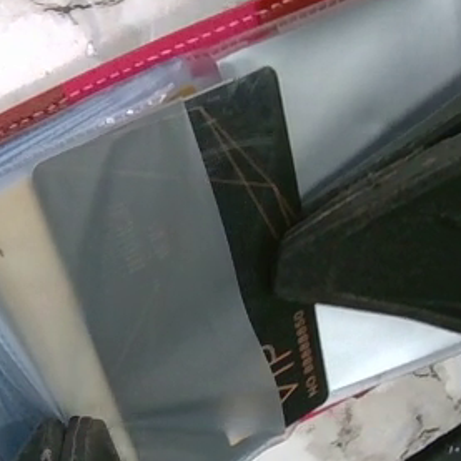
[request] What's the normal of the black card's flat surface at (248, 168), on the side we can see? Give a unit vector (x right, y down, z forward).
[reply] [0.48, 0.10, -0.87]
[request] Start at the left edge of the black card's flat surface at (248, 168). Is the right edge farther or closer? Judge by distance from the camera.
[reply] Farther.
